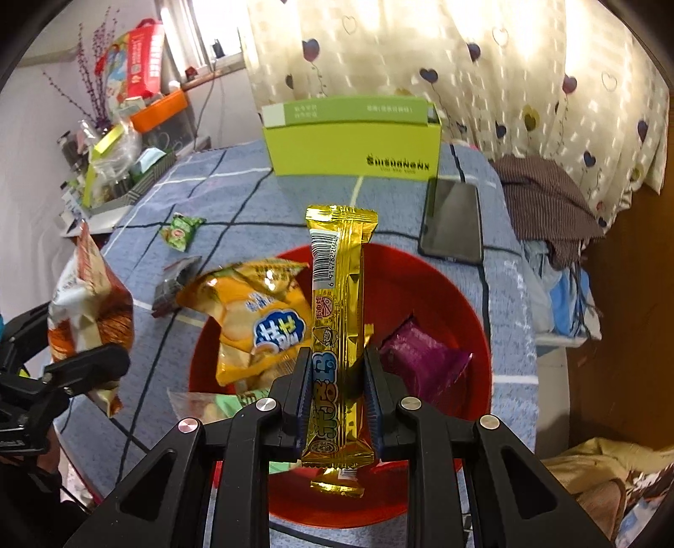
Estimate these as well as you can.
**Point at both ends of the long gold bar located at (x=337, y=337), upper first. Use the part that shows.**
(x=337, y=205) and (x=337, y=468)

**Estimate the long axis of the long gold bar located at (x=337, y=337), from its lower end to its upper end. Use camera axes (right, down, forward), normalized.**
(0.00, -0.98, 0.18)

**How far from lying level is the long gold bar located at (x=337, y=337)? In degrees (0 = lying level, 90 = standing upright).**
27°

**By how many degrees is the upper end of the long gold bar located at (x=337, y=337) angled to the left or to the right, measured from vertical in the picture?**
0°

